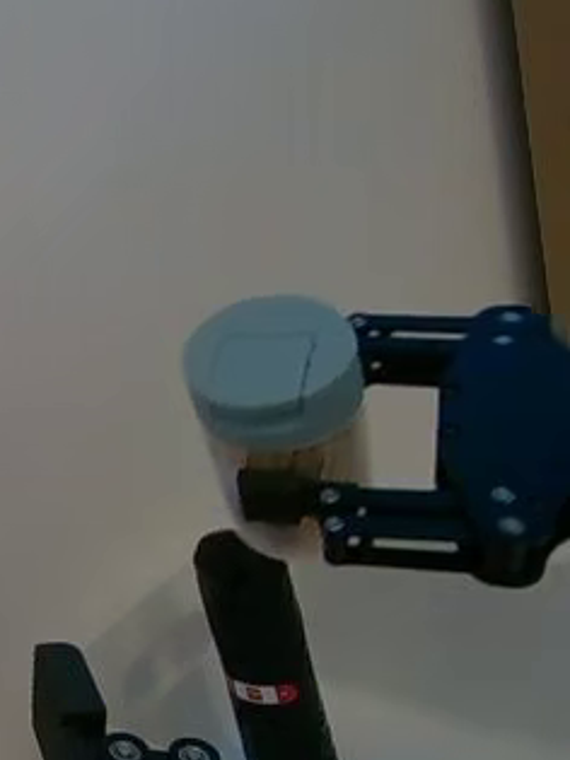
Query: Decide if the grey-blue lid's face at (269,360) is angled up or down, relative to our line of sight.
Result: up
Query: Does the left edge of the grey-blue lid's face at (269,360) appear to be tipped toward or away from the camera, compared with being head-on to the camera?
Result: away
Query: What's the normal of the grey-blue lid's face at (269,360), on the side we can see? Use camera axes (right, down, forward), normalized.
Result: (-0.08, -0.72, -0.69)
